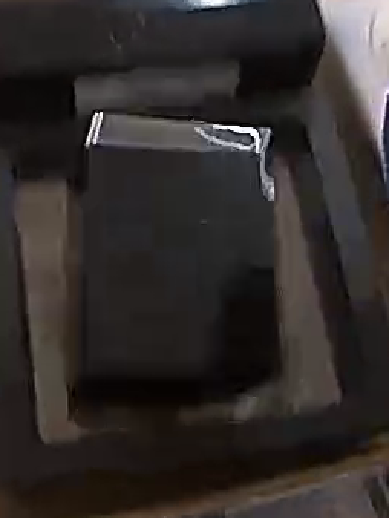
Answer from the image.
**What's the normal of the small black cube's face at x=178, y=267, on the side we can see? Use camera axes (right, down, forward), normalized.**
x=0.15, y=-0.32, z=-0.94

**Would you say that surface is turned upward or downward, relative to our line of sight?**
up

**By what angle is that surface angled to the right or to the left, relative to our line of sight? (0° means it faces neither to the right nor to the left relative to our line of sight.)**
8° right

